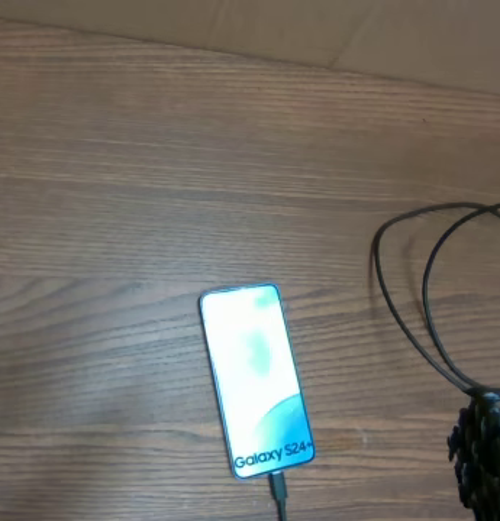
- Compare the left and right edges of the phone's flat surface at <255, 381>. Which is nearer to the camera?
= The left edge.
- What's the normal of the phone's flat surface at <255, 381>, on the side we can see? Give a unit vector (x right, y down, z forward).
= [0.32, -0.26, -0.91]
